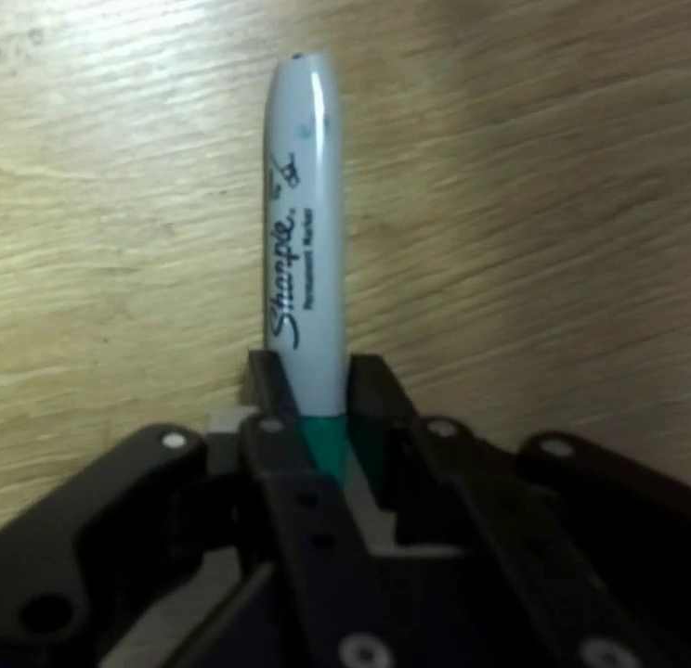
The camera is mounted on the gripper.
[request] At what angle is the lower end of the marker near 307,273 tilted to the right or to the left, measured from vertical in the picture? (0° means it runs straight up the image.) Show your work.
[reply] Ends: lower 320,482; upper 292,54
Result: 4 degrees right
